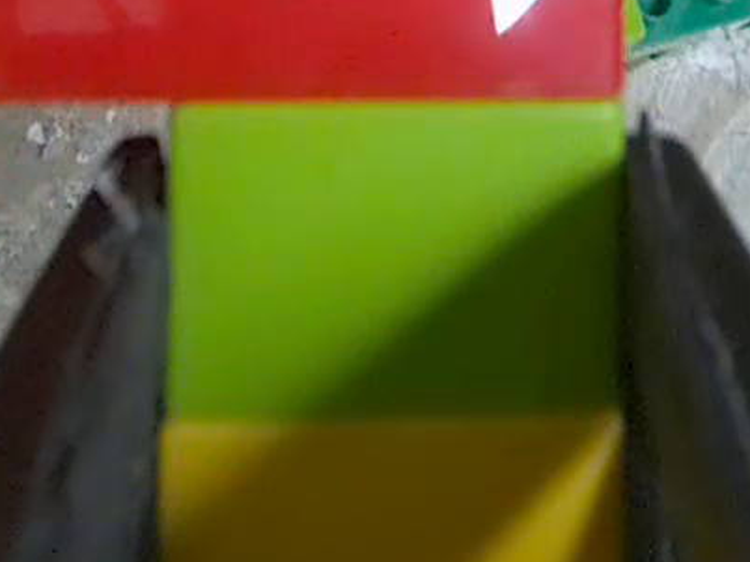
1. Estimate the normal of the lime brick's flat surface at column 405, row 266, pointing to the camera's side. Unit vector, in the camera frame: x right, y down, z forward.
x=-0.01, y=0.46, z=-0.89
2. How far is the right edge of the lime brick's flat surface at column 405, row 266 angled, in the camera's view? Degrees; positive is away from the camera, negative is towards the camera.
1
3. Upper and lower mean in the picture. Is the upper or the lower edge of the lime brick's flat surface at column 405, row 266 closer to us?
Upper
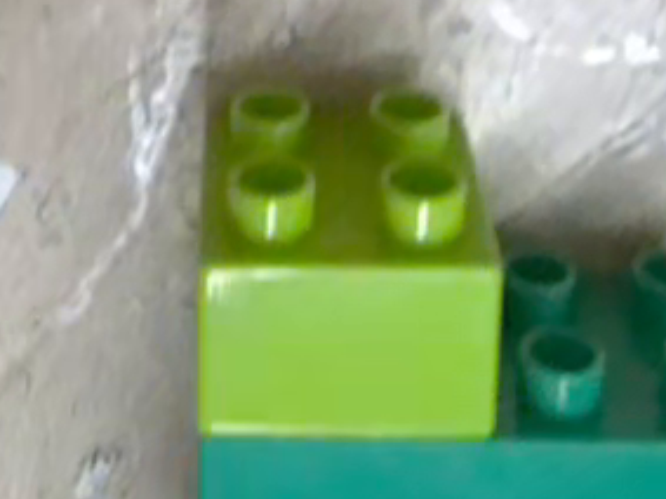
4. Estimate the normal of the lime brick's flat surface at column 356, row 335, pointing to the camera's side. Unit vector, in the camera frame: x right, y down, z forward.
x=0.03, y=0.49, z=-0.87
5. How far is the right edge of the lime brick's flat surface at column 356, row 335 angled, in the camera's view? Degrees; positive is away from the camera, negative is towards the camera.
3
